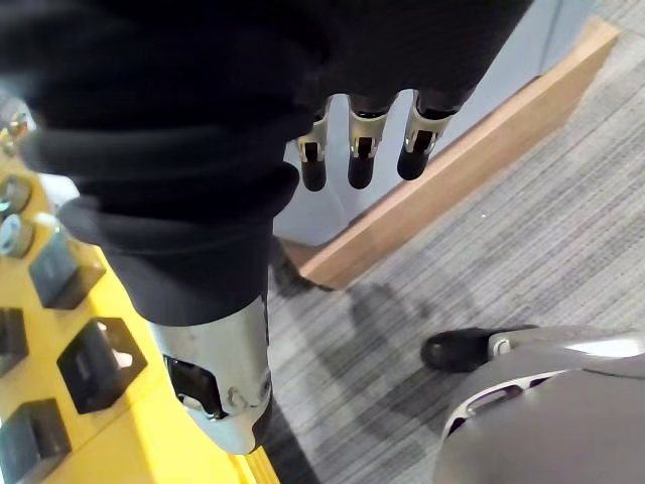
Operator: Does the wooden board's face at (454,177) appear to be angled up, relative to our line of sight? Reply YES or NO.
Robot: NO
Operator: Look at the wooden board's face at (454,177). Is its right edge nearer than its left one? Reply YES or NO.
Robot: NO
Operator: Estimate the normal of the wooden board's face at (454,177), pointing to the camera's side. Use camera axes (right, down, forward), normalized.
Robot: x=0.51, y=0.74, z=-0.43
